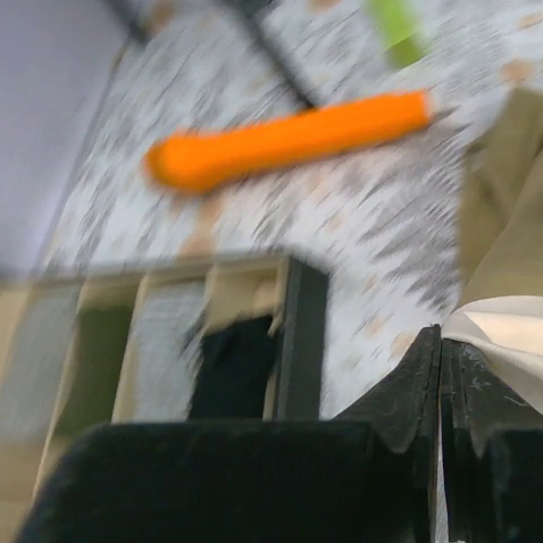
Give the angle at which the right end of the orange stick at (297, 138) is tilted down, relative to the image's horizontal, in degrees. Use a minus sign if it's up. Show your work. Ends: right (430, 106); left (148, 175)
Result: -14
